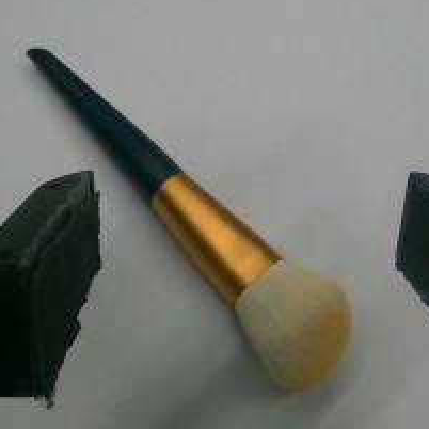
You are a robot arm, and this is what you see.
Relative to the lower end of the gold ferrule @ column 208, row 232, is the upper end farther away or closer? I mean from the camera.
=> Farther away
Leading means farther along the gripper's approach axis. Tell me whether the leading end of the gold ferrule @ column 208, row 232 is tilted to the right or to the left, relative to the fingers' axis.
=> To the left
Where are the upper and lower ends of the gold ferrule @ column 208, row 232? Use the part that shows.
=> column 163, row 183 and column 254, row 282
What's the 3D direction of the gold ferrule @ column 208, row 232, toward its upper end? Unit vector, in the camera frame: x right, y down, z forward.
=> (-0.64, -0.67, 0.38)
